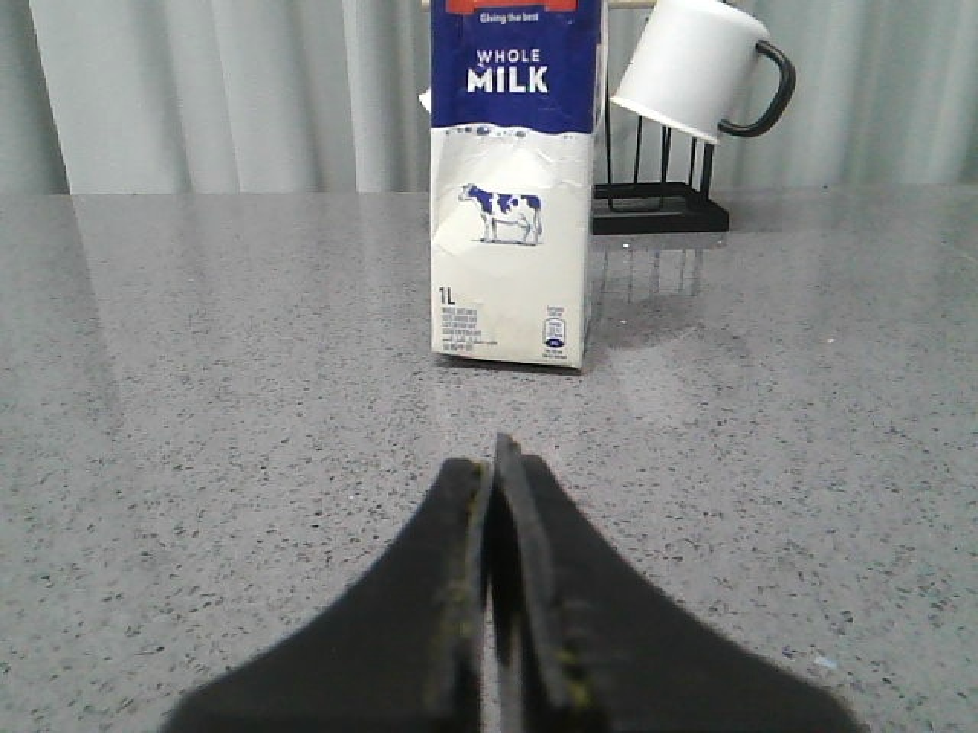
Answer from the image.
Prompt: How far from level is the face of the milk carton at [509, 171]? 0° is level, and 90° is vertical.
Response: 86 deg

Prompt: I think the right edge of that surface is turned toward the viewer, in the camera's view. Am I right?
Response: yes

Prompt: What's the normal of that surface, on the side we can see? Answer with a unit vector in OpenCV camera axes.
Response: (-0.24, 0.35, -0.91)

